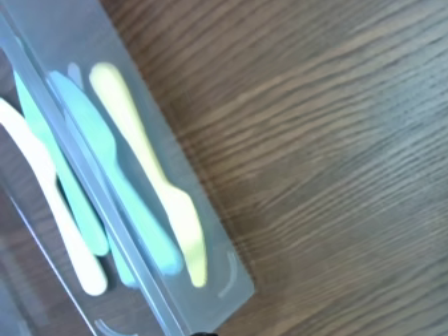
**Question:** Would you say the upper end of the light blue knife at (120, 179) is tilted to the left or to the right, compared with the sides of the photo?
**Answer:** Left.

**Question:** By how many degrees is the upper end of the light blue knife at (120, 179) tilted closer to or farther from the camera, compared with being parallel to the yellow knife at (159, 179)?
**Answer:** Farther by 3 deg.

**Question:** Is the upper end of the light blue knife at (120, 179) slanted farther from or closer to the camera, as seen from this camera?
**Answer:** Farther.

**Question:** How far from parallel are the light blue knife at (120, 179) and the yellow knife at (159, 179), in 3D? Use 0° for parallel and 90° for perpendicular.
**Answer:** 3 deg.

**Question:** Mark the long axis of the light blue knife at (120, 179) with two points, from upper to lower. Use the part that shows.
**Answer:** (60, 70) and (173, 275)

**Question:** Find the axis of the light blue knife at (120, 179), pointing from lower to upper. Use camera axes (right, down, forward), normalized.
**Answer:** (-0.42, -0.89, 0.19)

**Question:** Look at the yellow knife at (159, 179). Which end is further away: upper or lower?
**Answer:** Upper.

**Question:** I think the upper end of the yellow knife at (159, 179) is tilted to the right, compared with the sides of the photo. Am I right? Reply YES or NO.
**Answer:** NO

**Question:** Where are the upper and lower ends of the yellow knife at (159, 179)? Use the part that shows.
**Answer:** (96, 63) and (215, 279)

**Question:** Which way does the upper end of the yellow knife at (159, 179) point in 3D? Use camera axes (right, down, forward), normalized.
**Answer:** (-0.43, -0.89, 0.13)

